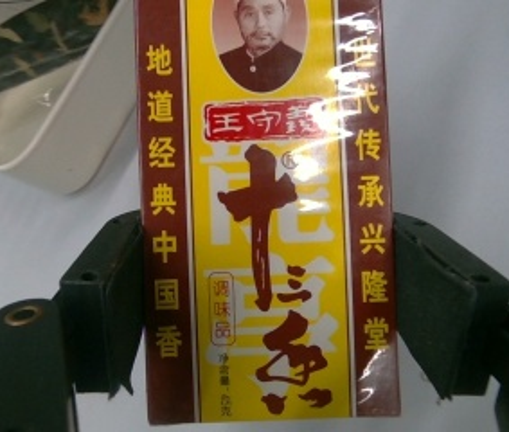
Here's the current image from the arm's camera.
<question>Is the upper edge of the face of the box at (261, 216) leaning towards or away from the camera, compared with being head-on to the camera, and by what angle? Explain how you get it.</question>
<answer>Normal (right, down, forward): x=0.06, y=0.00, z=-1.00
Result: 0 degrees</answer>
